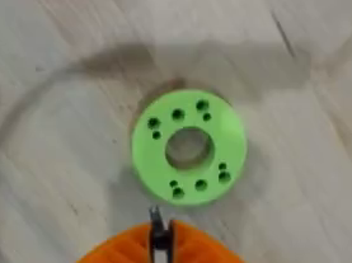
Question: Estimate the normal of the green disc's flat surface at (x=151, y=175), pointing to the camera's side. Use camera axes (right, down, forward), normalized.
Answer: x=0.10, y=0.14, z=-0.98

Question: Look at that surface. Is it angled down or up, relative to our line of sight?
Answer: Down.

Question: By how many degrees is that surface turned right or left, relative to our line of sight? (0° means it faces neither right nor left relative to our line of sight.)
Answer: Right by 3°.

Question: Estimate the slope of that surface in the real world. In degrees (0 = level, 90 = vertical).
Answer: 1°.

